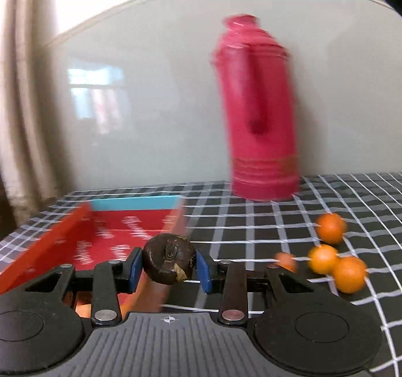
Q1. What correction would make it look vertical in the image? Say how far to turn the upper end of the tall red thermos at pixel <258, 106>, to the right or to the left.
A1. turn it right by 7 degrees

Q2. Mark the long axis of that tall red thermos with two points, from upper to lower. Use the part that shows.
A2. <239, 14> and <263, 201>

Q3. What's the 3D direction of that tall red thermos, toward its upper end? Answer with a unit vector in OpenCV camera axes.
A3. (-0.12, -0.92, -0.38)

